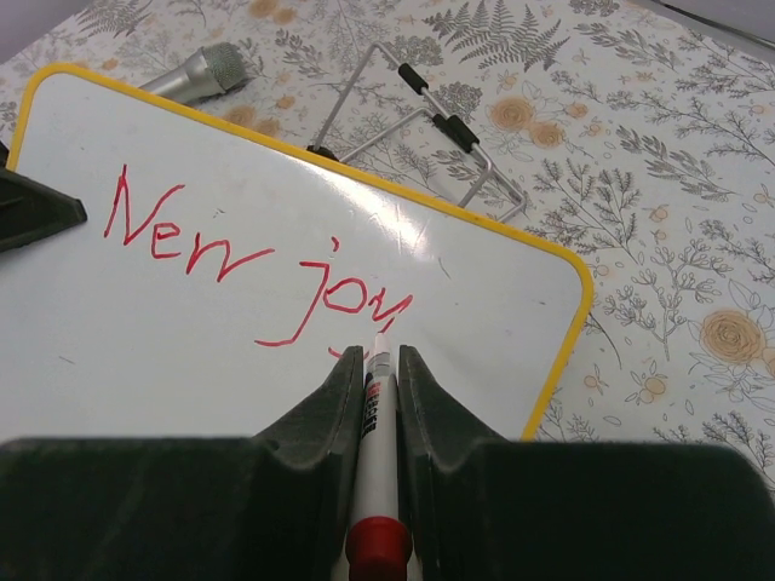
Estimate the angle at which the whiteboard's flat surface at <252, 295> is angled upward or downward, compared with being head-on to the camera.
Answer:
Downward by 5°.
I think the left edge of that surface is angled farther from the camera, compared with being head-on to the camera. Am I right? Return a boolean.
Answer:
True
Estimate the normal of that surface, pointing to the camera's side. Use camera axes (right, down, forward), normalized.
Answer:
x=-0.11, y=0.07, z=-0.99
